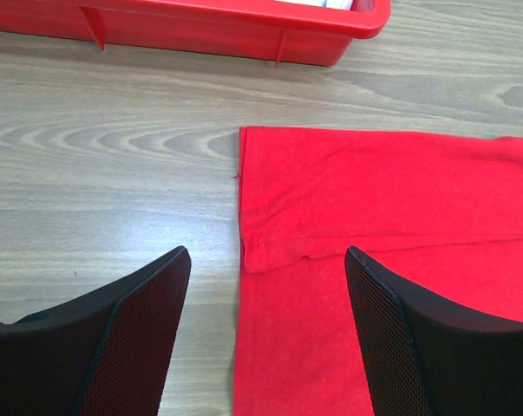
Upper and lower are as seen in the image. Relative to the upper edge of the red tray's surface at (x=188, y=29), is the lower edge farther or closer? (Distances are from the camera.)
Farther.

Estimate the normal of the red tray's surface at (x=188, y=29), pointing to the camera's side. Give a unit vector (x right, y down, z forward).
[-0.04, 1.00, -0.03]

